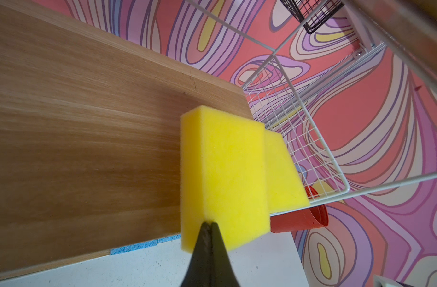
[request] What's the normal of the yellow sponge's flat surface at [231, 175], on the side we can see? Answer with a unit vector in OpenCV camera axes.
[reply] [0.62, -0.14, -0.77]
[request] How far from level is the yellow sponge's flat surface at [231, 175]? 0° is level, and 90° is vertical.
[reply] 20 degrees
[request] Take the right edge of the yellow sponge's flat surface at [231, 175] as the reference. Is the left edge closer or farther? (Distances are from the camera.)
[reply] Closer
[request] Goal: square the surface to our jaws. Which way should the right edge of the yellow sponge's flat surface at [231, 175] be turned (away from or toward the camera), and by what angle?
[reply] Turn it 34 degrees toward the camera
